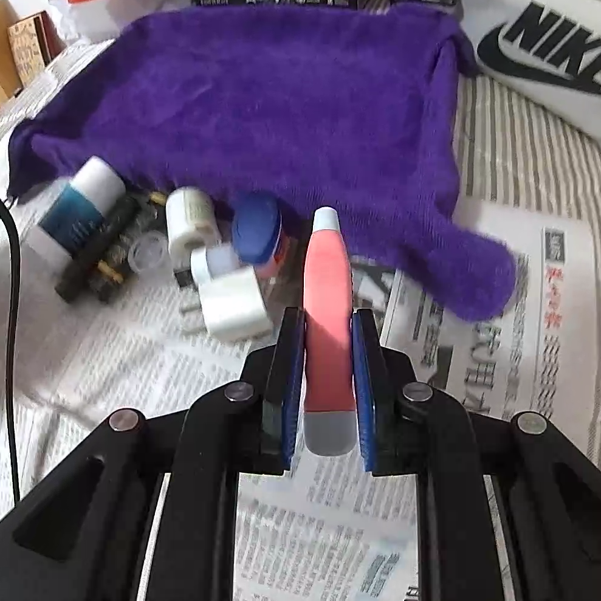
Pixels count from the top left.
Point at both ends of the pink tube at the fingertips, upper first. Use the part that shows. (326, 207) and (329, 456)
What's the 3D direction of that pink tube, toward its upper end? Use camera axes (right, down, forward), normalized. x=0.02, y=-0.93, z=0.37
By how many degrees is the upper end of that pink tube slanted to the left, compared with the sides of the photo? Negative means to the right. 1
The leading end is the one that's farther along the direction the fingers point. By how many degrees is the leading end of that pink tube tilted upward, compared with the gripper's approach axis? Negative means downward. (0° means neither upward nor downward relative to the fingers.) 41
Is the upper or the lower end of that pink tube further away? The upper end.
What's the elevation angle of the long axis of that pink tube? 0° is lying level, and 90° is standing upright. 1°.
